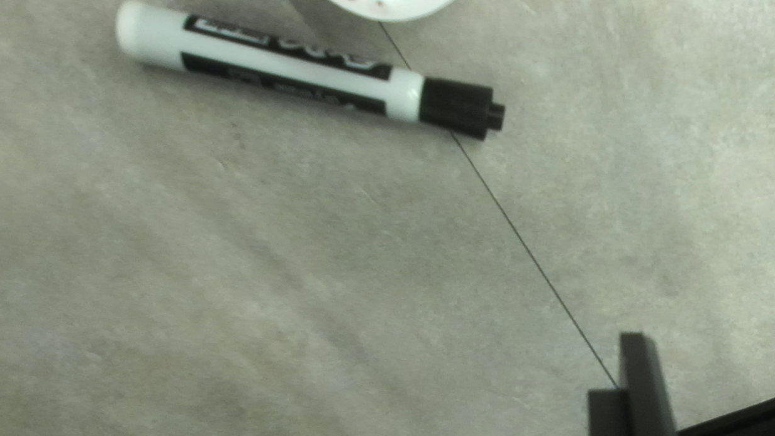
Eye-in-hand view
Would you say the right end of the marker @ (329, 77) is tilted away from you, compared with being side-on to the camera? no
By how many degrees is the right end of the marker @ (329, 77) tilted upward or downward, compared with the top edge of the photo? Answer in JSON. {"direction": "down", "degrees": 14}
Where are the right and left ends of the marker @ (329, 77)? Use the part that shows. (502, 120) and (116, 25)
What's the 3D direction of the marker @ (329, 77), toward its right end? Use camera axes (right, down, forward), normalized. [0.98, 0.19, -0.12]
